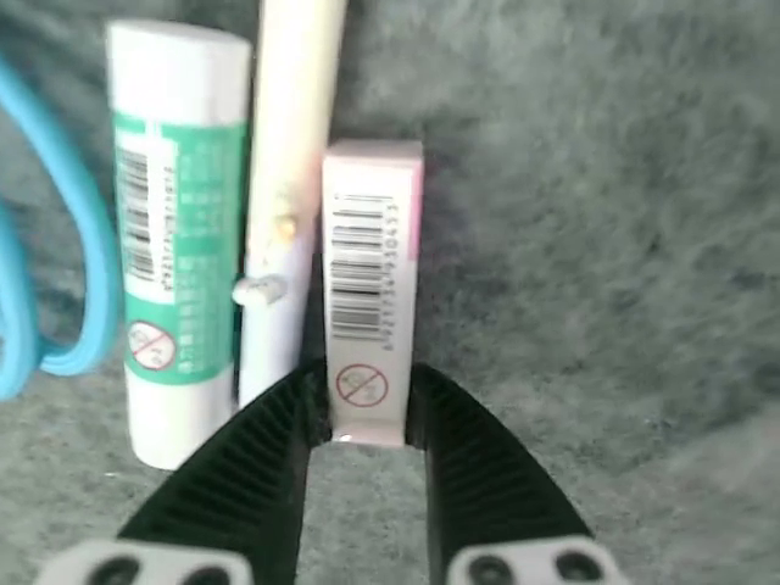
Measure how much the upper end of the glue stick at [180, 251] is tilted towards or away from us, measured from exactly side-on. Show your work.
Ends: upper [179, 24]; lower [181, 467]
Axis, lower to upper (right, down, forward): (0.16, -0.88, -0.44)
Result: 27 deg towards

